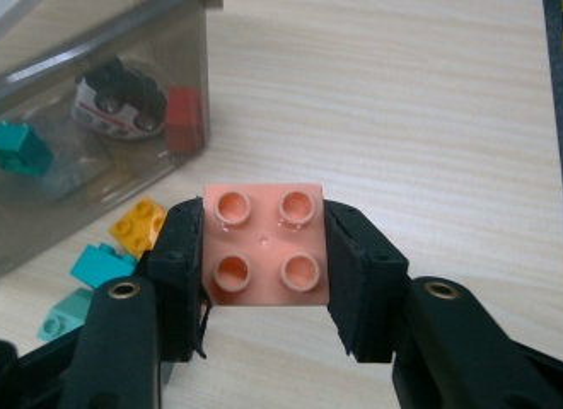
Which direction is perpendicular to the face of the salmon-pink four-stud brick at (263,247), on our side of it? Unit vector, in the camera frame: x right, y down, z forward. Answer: [0.07, -0.28, -0.96]
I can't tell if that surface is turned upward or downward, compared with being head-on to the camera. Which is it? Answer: upward
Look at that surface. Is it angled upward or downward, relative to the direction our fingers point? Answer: upward
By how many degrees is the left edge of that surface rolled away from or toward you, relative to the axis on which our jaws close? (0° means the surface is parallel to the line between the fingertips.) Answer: away from me by 4 degrees
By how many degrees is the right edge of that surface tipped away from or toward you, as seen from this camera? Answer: away from me by 2 degrees
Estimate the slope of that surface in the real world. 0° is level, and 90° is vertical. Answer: 10 degrees
